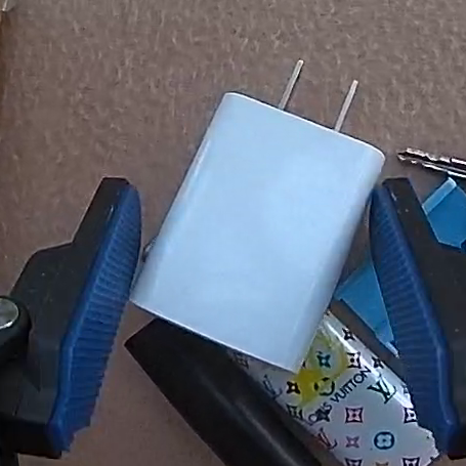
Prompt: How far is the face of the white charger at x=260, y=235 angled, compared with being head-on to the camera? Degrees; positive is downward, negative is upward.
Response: -8

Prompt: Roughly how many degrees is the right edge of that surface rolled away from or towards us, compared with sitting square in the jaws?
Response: 0 degrees.

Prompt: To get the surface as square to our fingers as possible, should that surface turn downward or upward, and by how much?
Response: Turn it 42 degrees down.

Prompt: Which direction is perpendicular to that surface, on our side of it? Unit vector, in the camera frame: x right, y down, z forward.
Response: x=-0.02, y=-0.15, z=-0.99

